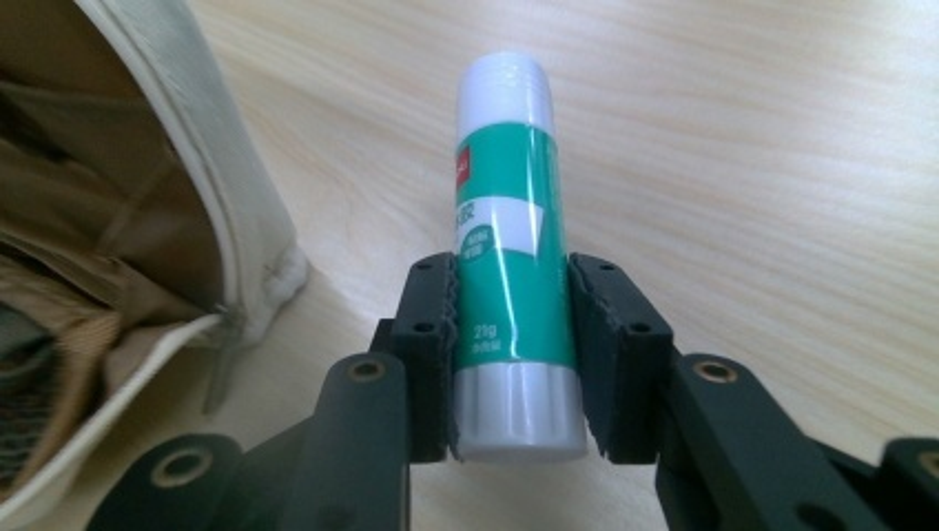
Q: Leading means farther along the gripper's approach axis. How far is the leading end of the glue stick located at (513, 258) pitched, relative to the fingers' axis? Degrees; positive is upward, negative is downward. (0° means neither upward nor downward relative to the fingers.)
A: 42
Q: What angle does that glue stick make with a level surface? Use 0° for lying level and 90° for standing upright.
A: 2°
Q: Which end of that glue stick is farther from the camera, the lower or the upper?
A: upper
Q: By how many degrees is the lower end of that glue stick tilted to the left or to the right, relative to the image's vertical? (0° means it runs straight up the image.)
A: right by 4°
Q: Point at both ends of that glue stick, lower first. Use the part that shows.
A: (526, 462) and (500, 53)
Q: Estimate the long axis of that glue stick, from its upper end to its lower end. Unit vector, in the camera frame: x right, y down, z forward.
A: (0.01, 0.86, -0.51)
